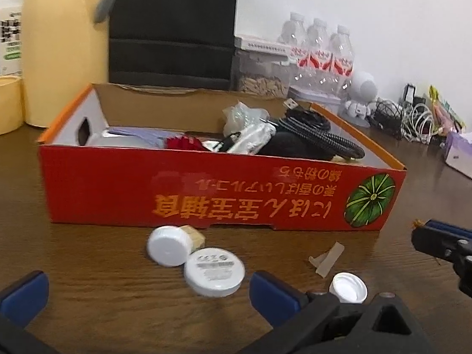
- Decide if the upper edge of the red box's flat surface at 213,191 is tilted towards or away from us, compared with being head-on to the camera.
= Towards us
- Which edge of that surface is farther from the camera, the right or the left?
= The right edge
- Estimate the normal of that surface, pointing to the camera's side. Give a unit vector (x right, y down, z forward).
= x=0.22, y=0.52, z=-0.83
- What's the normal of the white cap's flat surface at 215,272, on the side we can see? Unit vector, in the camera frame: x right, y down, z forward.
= x=0.20, y=-0.85, z=-0.48
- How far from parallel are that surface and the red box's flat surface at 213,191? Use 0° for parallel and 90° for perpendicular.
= 90°
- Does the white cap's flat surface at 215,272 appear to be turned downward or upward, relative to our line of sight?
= Upward
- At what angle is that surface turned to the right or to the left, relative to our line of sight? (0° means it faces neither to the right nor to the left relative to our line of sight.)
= 14° to the right
